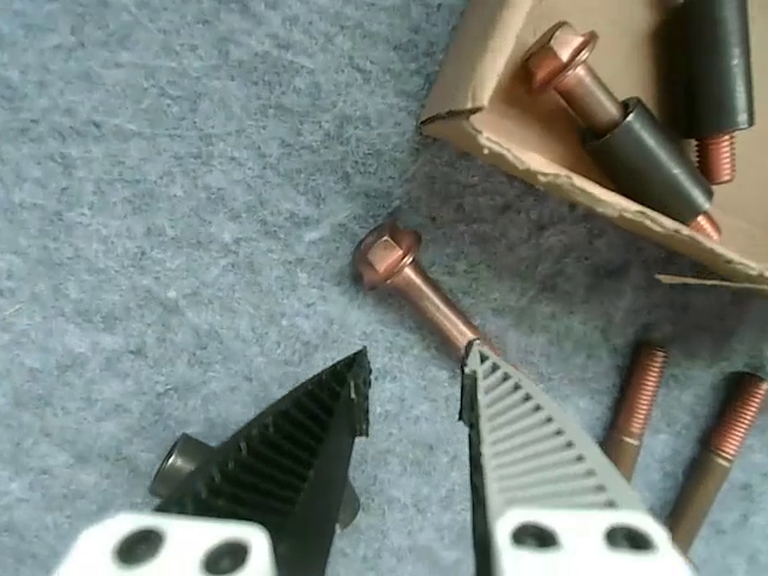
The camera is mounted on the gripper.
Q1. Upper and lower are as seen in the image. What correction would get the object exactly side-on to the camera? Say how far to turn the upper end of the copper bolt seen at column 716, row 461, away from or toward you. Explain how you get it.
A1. Ends: upper column 759, row 377; lower column 671, row 544
Axis, lower to upper (right, down, forward): (0.42, -0.90, -0.07)
Result: Turn it 5 degrees away from me.

